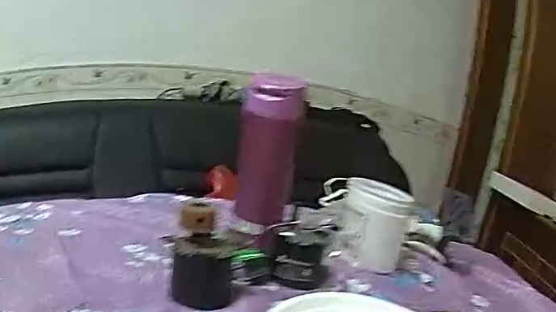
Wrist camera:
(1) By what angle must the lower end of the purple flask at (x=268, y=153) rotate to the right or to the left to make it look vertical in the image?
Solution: turn it right by 6 degrees
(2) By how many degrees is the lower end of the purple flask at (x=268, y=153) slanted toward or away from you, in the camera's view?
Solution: away by 8 degrees
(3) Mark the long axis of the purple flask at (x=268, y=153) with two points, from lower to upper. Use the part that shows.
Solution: (x=259, y=234) and (x=275, y=74)
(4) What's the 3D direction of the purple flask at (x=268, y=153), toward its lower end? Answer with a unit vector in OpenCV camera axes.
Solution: [-0.14, 0.98, 0.14]
